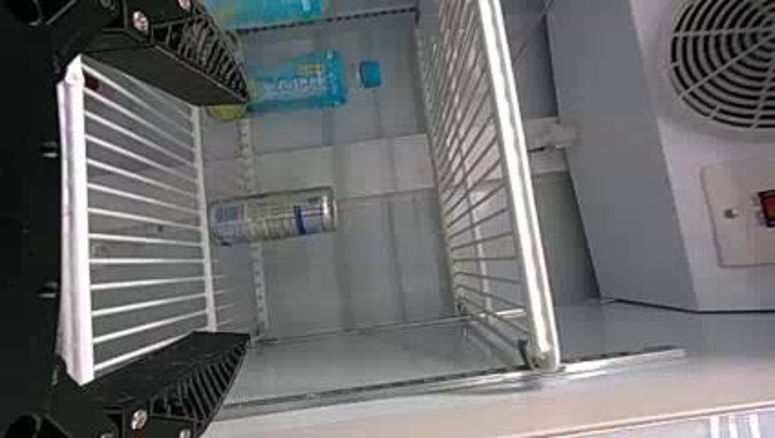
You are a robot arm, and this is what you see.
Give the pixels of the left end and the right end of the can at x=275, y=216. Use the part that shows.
x=210, y=225 and x=335, y=208
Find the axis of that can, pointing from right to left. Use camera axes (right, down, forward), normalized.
x=-0.99, y=0.14, z=-0.02
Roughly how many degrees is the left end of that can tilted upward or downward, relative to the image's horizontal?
8° down
